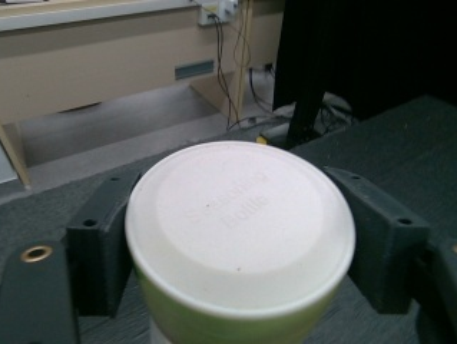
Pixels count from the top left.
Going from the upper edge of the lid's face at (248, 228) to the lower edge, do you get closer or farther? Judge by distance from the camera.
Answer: Closer.
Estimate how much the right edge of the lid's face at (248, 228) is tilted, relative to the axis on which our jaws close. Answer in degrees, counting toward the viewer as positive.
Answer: 0
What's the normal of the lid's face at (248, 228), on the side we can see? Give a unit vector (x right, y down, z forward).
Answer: x=0.07, y=-0.70, z=-0.71
